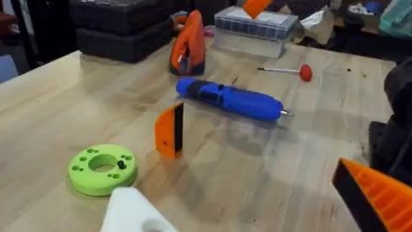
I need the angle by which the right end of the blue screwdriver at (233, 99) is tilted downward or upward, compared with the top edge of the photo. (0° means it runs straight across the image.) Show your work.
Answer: Ends: right (292, 116); left (176, 83)
Result: downward by 16 deg
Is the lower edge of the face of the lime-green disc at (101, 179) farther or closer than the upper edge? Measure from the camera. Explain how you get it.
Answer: Normal (right, down, forward): x=0.07, y=-0.85, z=-0.52
Result: closer
